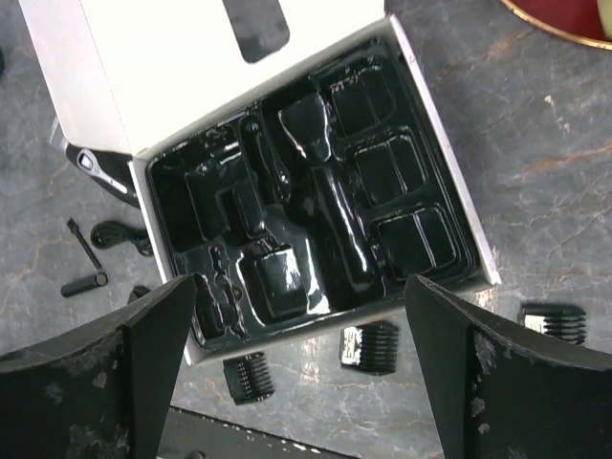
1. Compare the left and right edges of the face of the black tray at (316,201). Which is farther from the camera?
left
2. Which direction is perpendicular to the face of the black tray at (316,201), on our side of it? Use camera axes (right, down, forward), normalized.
[-0.37, 0.00, -0.93]
